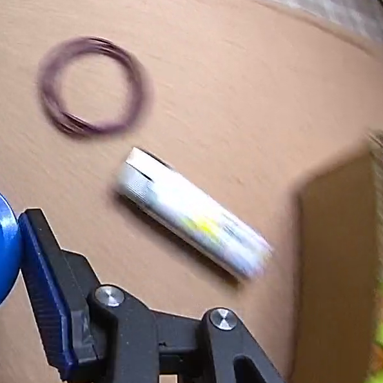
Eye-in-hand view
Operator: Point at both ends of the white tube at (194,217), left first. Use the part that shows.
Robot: (123,162) and (261,272)
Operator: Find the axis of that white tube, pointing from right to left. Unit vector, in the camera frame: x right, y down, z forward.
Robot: x=-0.78, y=-0.58, z=-0.24
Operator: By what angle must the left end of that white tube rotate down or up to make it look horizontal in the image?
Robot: turn it down by 39°
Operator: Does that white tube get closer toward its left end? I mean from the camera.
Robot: yes
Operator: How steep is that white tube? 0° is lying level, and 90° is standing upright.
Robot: 1°
